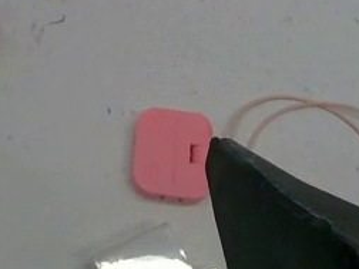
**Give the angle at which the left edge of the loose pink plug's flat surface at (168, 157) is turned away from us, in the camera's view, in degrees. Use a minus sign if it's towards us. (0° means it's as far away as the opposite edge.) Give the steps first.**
Normal (right, down, forward): (0.22, -0.37, -0.90)
Result: -12

